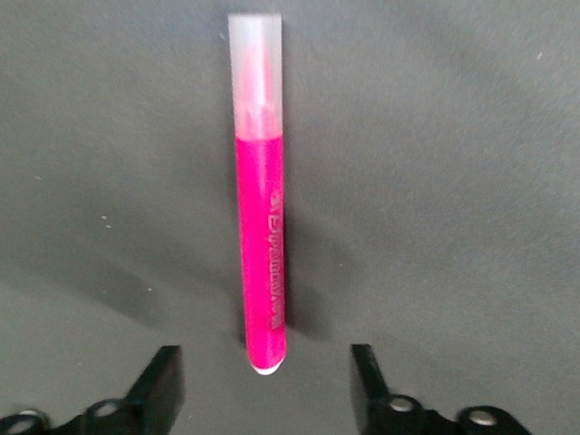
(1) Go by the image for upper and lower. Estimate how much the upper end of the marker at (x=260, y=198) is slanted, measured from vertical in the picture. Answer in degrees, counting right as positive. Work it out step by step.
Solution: Ends: upper (x=255, y=14); lower (x=265, y=374)
Result: -2
